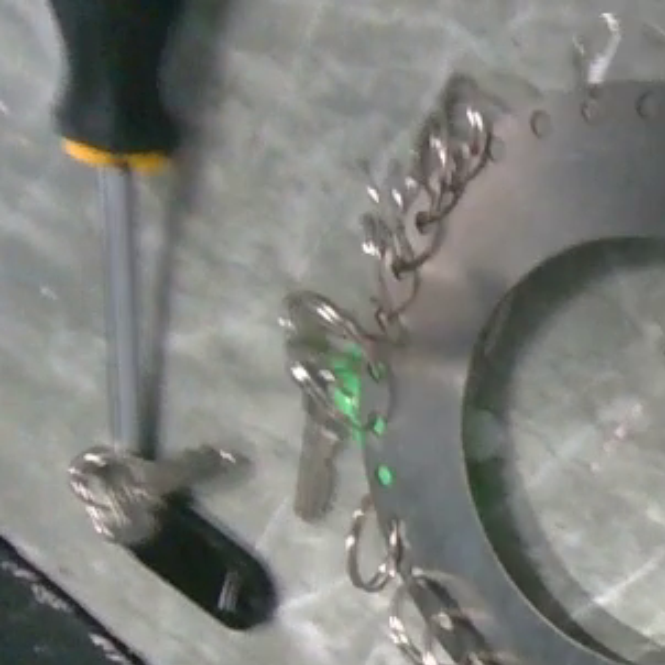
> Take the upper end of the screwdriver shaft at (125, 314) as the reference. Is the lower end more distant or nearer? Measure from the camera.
more distant
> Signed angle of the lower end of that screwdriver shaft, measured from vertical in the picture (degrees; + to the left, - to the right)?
-3
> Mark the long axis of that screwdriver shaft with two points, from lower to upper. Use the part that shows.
(133, 456) and (116, 164)
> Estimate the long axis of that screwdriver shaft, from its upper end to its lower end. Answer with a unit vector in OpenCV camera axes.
[-0.08, 0.92, 0.39]
